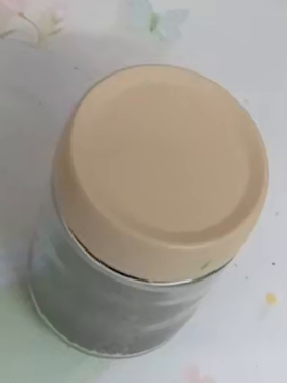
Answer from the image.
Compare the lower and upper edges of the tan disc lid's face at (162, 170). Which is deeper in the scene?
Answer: The upper edge
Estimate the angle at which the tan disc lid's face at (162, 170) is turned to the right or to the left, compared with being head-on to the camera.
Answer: To the right by 17 deg
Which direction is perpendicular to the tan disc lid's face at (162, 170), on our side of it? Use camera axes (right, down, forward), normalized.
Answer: x=0.23, y=-0.48, z=-0.85
